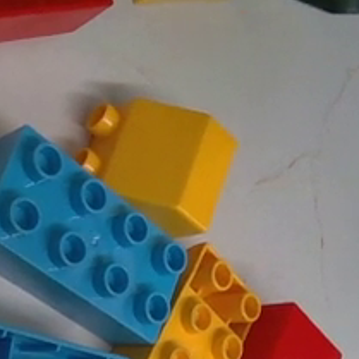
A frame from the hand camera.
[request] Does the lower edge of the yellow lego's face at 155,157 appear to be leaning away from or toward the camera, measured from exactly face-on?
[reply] toward
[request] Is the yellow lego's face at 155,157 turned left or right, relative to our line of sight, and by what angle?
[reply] left by 2°
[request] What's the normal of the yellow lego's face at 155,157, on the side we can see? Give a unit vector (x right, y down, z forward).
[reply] x=0.00, y=-0.53, z=-0.85
